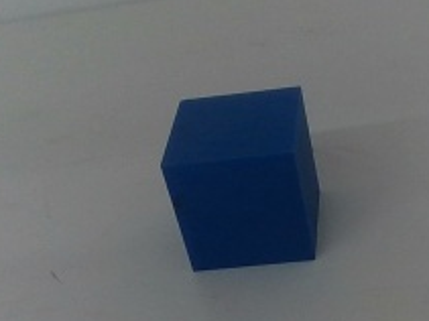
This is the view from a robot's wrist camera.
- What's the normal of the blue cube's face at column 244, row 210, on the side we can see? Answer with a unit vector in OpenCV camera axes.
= [-0.09, 0.53, -0.84]
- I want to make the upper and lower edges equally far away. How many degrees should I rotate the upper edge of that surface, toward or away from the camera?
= turn it away from the camera by 35 degrees
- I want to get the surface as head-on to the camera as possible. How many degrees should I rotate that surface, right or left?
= turn it right by 5 degrees
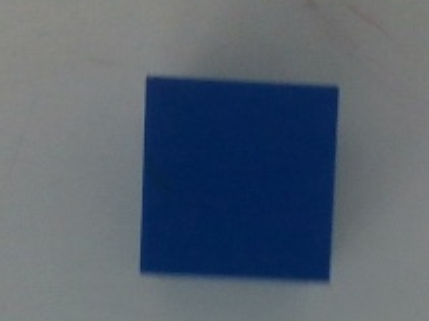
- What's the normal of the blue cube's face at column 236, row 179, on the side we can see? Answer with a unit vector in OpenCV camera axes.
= [0.01, -0.14, -0.99]
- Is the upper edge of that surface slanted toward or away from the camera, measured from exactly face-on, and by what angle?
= away by 7 degrees
